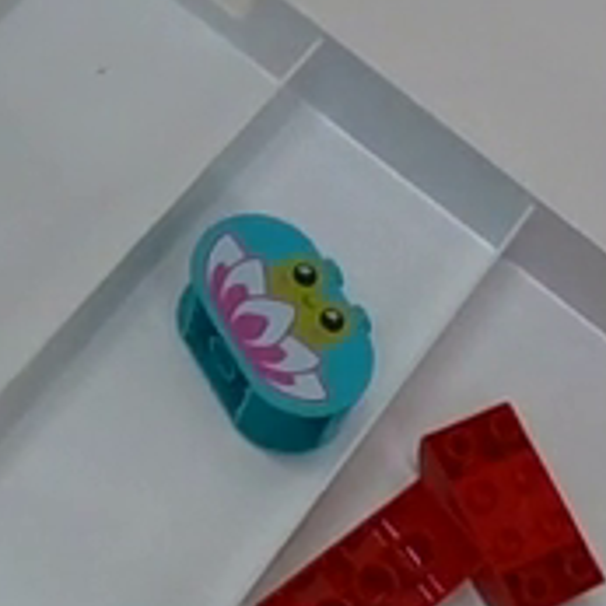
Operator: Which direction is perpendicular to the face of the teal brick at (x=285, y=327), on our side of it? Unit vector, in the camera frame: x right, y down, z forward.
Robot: [0.19, -0.44, -0.88]
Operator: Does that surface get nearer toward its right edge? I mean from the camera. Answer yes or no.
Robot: no
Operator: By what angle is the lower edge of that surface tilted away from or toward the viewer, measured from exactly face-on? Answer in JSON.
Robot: {"direction": "toward", "degrees": 25}
